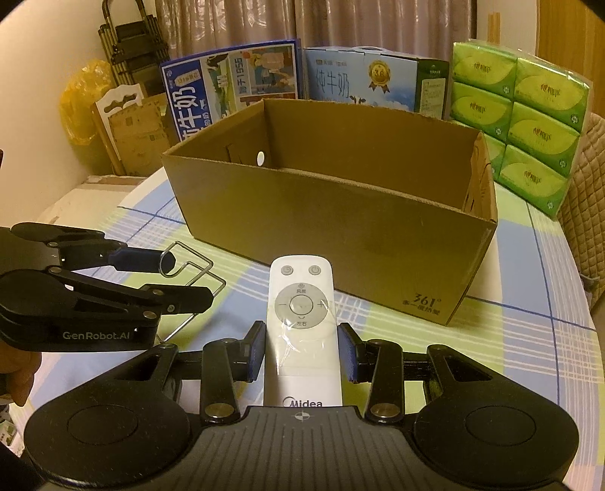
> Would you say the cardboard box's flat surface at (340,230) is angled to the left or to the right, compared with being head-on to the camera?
left
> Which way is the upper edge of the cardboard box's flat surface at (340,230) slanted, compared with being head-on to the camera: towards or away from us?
towards
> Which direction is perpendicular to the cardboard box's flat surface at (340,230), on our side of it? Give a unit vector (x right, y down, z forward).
[-0.46, 0.64, -0.61]
